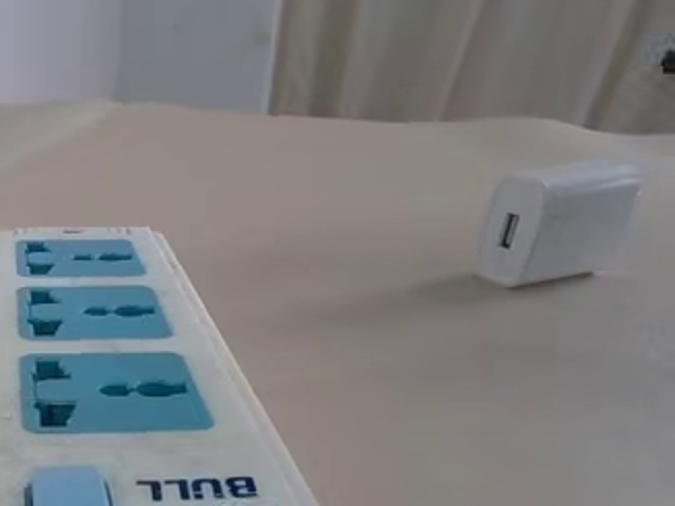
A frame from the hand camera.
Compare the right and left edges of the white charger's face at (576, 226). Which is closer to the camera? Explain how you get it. Normal (right, down, forward): (0.68, 0.34, -0.65)
Result: left
